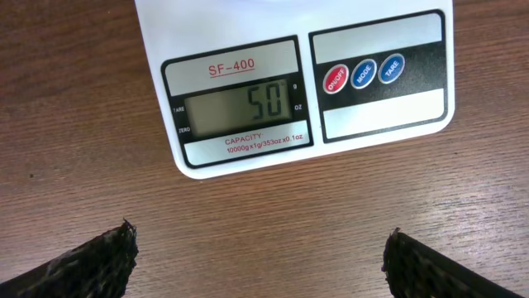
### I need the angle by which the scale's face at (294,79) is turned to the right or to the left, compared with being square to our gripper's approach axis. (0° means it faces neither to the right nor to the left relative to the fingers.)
3° right.

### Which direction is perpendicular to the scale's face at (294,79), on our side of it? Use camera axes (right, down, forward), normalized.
[0.04, 0.21, -0.98]

